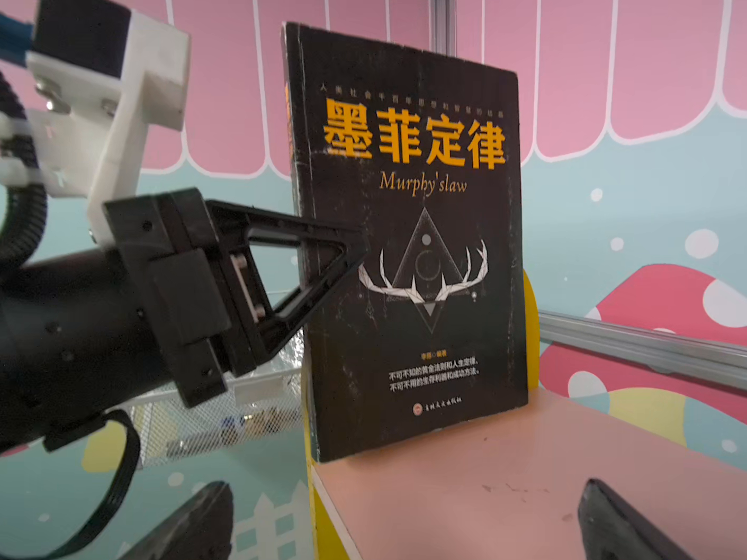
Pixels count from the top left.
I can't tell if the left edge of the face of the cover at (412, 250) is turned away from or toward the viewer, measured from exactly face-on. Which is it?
Toward the viewer
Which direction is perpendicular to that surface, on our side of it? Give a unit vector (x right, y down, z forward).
[0.35, -0.04, -0.93]
